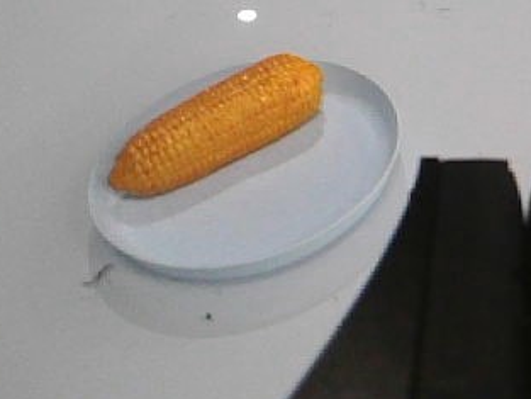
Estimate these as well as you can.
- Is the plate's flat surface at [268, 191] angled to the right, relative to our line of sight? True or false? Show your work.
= Normal (right, down, forward): [-0.18, -0.71, -0.68]
Result: False.
